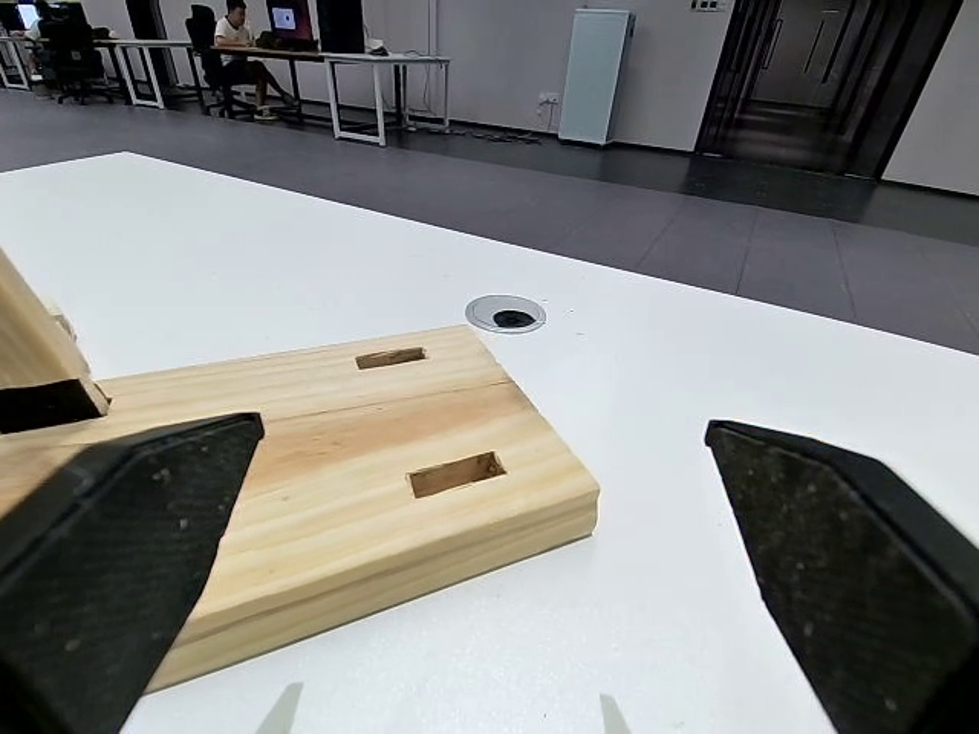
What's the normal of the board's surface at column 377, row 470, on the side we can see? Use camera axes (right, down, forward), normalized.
(0.05, -0.82, -0.57)
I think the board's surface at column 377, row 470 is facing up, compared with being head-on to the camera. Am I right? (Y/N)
Y
